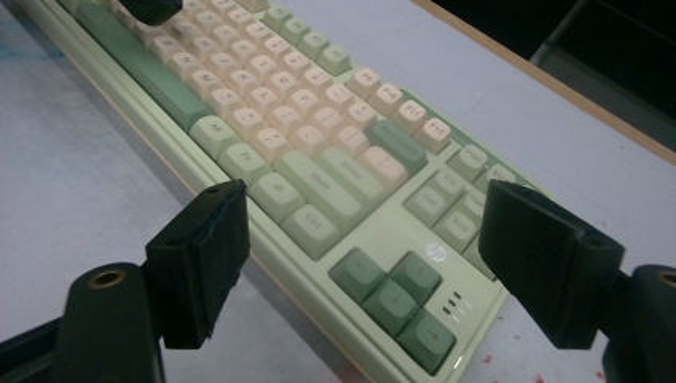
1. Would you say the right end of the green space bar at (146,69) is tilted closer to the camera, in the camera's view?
Yes
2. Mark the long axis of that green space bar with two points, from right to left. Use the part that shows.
(200,122) and (80,3)
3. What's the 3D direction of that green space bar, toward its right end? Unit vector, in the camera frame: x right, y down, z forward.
x=0.71, y=0.65, z=-0.28
